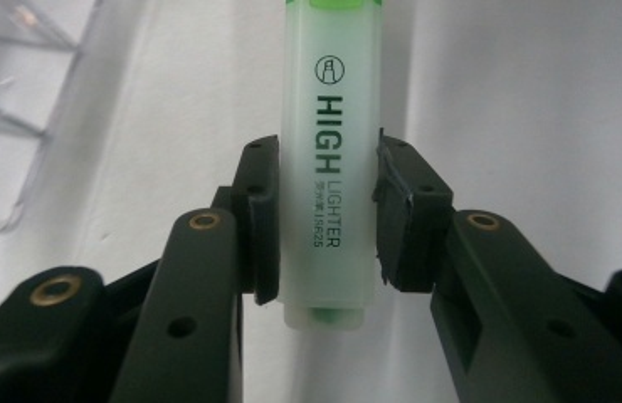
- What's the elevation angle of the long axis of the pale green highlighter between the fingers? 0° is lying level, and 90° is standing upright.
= 12 degrees.
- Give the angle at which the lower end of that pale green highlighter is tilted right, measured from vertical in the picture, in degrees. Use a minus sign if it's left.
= 0
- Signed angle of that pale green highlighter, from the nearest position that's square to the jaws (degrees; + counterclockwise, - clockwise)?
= 0
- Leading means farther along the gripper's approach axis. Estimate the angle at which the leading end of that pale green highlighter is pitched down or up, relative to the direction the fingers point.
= 73 degrees up.
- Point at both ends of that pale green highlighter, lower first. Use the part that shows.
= 328,329 and 327,0
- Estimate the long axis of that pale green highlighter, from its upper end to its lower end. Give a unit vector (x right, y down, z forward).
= (0.00, 1.00, 0.00)
